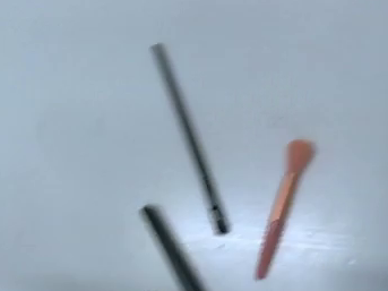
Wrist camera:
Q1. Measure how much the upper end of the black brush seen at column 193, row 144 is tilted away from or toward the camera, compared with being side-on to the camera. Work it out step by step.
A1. Ends: upper column 157, row 44; lower column 226, row 233
Axis, lower to upper (right, down, forward): [-0.31, -0.88, 0.35]
Result: 22 degrees away

